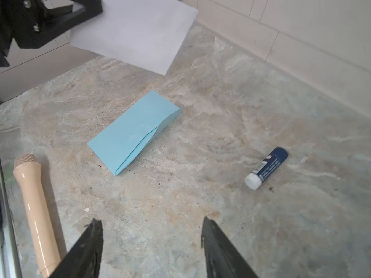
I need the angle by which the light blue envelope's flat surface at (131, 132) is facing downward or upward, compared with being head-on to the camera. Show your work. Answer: Normal (right, down, forward): [0.05, -0.53, -0.85]
Result: 34° upward
